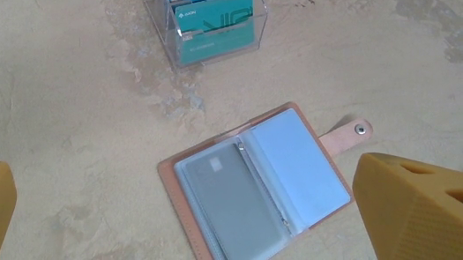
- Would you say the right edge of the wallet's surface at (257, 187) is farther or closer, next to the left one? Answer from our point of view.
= Farther.
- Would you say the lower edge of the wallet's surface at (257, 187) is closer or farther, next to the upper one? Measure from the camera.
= Closer.
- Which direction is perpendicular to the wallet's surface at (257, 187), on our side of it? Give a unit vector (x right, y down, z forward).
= (0.36, -0.28, -0.89)
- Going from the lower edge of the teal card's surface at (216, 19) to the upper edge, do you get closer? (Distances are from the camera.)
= Yes.
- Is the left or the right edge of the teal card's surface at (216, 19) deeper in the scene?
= The right edge.
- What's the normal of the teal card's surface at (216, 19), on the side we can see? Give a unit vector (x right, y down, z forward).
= (0.54, 0.41, -0.73)
